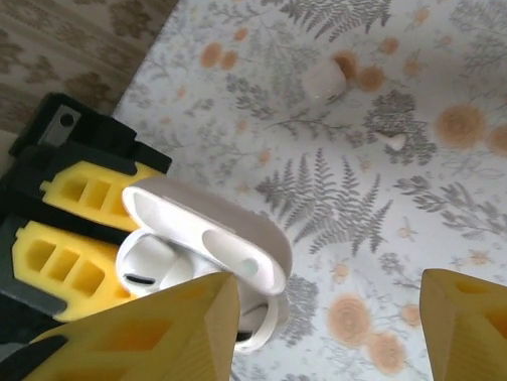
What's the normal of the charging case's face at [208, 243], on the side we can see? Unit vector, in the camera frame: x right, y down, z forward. x=-0.54, y=0.57, z=-0.62
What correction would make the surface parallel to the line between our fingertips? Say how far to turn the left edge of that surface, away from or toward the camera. turn it 25° toward the camera
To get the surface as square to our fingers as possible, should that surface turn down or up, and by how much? turn it 6° up
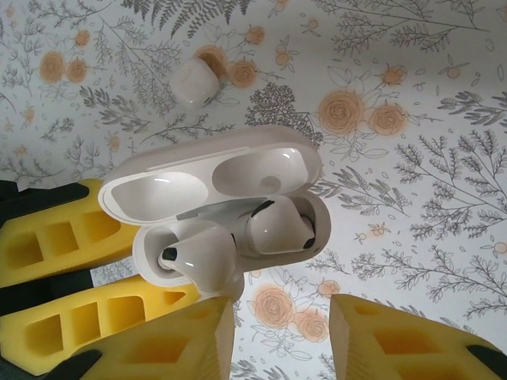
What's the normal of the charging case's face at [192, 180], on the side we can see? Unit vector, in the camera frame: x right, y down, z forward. x=0.07, y=0.73, z=-0.68
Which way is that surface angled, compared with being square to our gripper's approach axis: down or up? down
